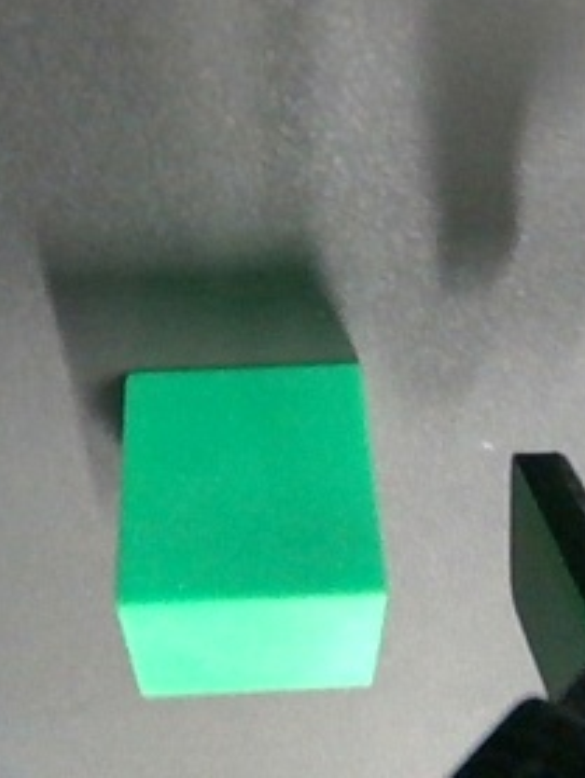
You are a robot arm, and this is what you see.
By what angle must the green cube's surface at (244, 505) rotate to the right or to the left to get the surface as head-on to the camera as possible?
Turn it right by 2 deg.
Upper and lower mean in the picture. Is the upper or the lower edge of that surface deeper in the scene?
Upper.
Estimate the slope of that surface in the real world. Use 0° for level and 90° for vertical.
90 deg.
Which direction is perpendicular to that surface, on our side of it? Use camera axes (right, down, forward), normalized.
[0.00, -0.53, -0.85]
